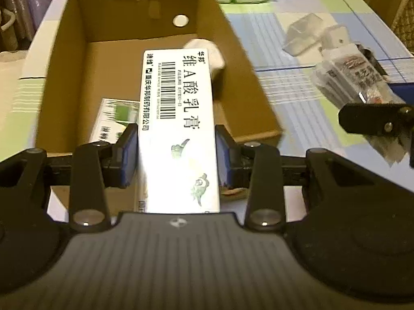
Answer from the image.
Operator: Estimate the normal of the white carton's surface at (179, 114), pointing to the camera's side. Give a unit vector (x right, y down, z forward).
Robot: x=0.00, y=-0.35, z=-0.94
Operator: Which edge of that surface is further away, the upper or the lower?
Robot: Upper
